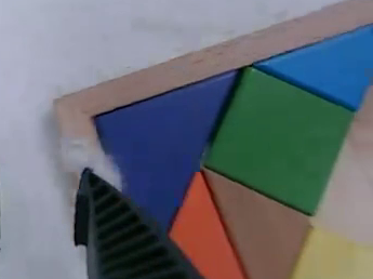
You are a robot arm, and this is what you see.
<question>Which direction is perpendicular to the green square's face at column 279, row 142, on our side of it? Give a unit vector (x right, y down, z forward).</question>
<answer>[0.28, -0.15, -0.95]</answer>
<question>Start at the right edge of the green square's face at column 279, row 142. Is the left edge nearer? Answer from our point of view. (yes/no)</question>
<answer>Yes.</answer>
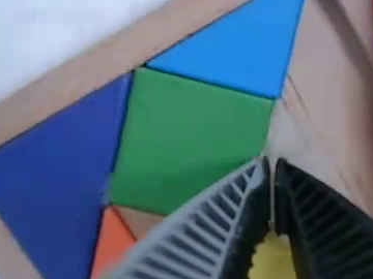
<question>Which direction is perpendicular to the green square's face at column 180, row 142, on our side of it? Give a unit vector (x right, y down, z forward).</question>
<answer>[-0.18, 0.15, -0.97]</answer>
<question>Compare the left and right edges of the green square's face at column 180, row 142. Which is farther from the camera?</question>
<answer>Left.</answer>
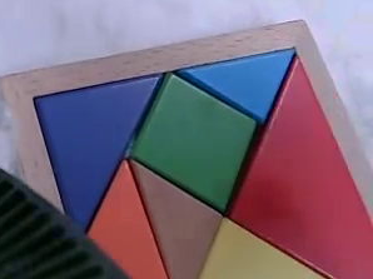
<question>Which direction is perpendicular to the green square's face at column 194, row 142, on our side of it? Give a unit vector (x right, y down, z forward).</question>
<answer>[0.44, -0.23, -0.87]</answer>
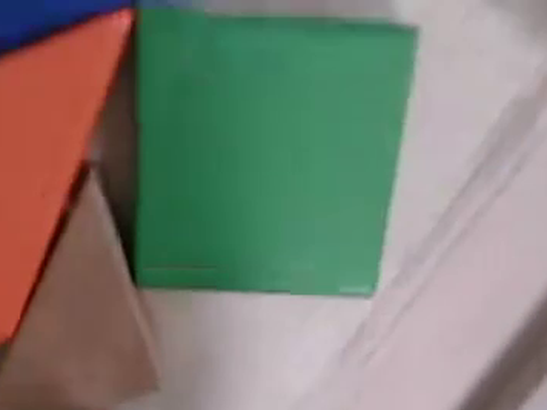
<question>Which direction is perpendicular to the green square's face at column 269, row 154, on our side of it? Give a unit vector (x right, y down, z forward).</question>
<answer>[0.11, 0.22, -0.97]</answer>
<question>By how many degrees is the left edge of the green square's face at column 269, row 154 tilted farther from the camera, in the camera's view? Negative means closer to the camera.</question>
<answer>-6</answer>
